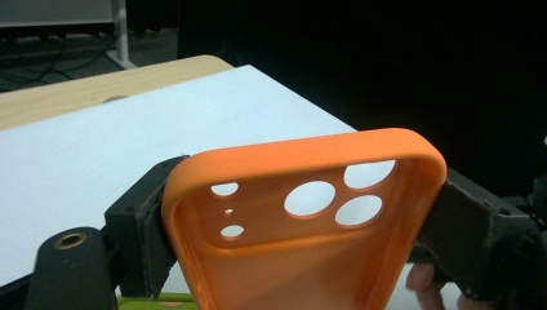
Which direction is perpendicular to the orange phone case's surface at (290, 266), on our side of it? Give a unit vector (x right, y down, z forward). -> x=0.14, y=0.53, z=-0.83
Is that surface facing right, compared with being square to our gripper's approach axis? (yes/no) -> Yes.
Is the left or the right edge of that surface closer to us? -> The left edge.
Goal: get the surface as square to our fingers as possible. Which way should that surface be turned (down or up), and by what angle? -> Turn it 15 degrees up.
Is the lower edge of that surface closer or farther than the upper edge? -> Farther.
